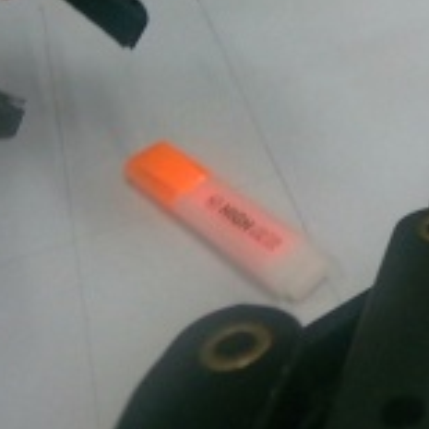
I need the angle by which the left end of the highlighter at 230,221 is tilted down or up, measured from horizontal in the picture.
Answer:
36 degrees up
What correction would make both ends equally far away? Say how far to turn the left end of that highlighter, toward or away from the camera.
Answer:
turn it 38 degrees toward the camera
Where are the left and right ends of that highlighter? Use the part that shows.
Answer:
137,153 and 317,285
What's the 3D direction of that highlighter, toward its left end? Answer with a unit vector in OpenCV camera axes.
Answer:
x=-0.61, y=-0.50, z=0.62
